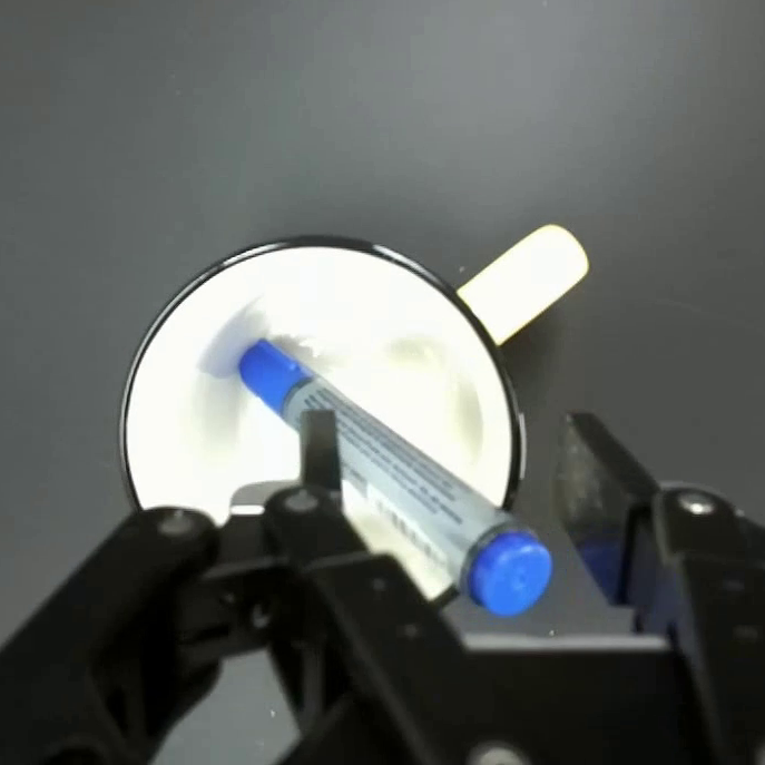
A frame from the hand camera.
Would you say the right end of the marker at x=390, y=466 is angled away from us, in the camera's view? nope
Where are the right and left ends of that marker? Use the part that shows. x=538, y=598 and x=252, y=344
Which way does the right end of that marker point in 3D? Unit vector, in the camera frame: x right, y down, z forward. x=0.52, y=0.38, z=-0.77
